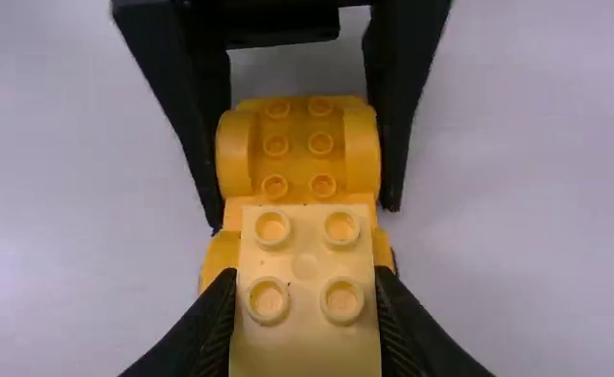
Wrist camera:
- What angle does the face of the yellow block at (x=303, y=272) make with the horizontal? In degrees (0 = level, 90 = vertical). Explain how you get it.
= Normal (right, down, forward): [-0.04, -0.44, -0.90]
Up: [-0.09, -0.40, -0.91]
Result: 4 degrees
